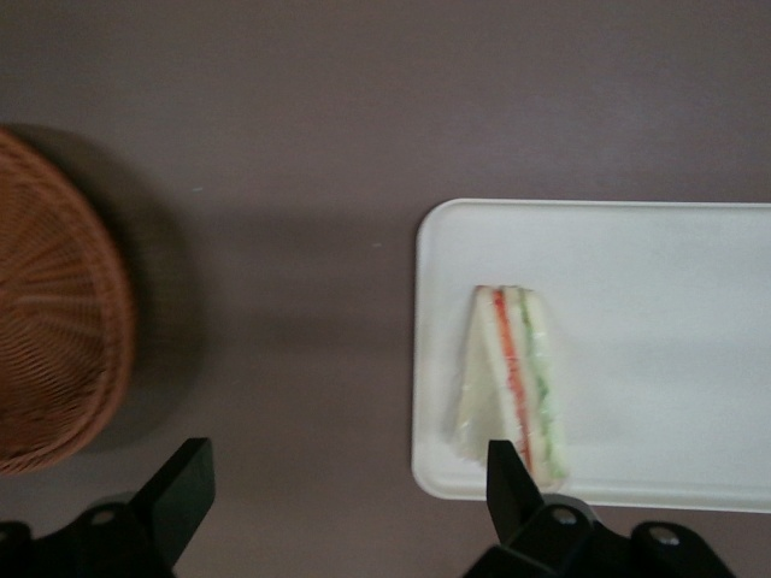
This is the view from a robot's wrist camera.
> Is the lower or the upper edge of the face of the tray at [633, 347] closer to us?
upper
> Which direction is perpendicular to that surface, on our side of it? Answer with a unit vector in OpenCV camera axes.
[-0.06, 0.24, -0.97]
